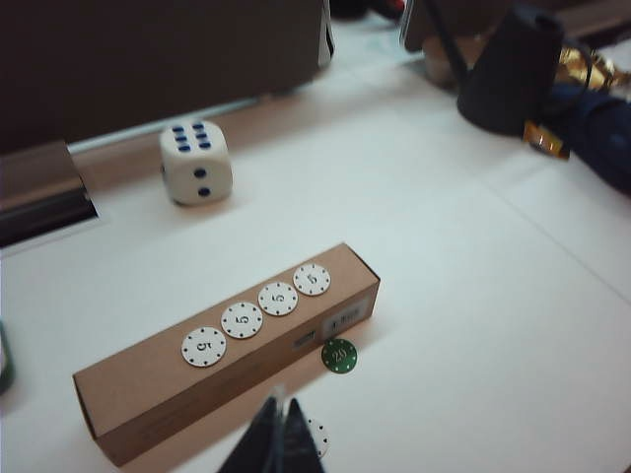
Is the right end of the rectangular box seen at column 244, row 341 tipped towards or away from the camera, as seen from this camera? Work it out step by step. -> Ends: right column 372, row 268; left column 89, row 429
Axis, left to right (right, down, forward): x=0.82, y=-0.40, z=0.41
Result: away
